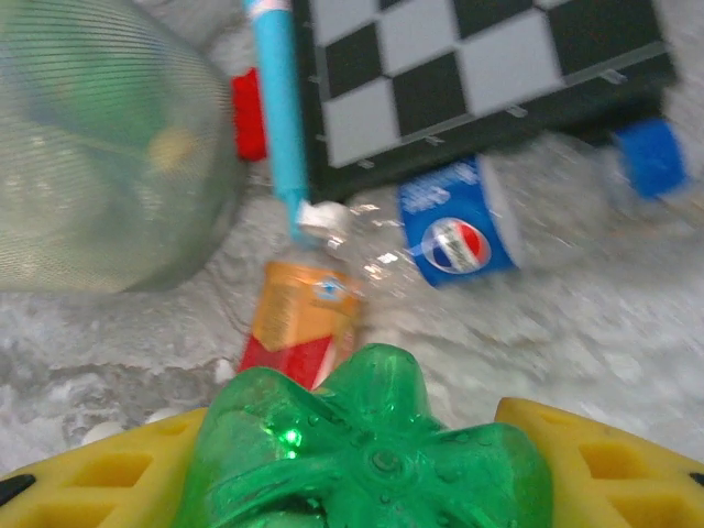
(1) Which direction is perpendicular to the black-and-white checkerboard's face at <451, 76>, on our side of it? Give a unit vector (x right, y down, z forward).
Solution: [-0.49, -0.13, -0.86]
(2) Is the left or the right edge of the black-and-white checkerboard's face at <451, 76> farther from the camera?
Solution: the left edge
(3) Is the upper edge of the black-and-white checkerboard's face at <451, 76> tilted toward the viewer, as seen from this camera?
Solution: no
